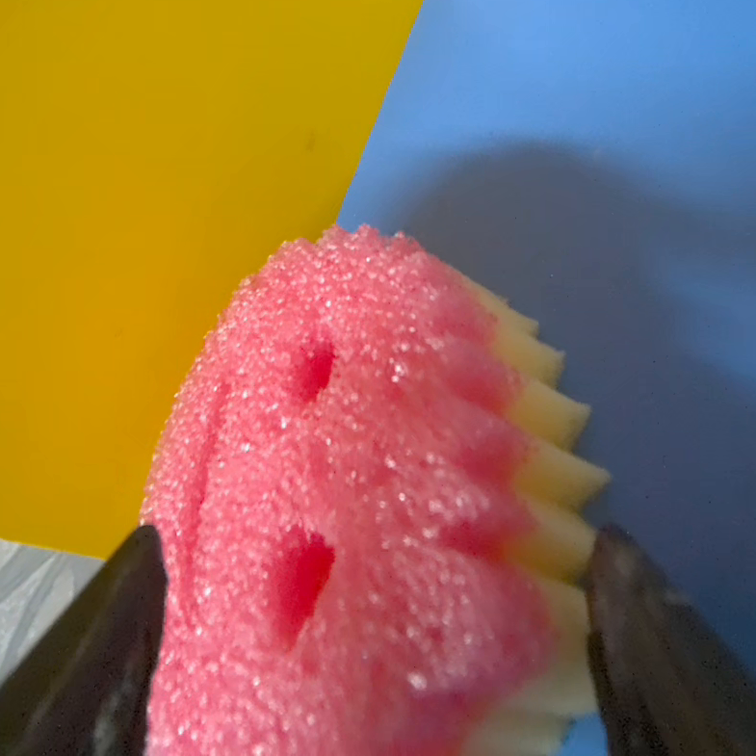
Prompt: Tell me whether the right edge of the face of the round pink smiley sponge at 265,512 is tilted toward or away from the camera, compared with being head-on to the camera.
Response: Toward

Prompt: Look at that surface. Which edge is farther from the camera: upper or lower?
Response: Upper

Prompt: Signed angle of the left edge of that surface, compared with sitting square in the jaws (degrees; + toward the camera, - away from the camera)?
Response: -42

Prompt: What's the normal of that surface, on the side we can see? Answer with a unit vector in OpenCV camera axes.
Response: [-0.66, -0.34, -0.67]

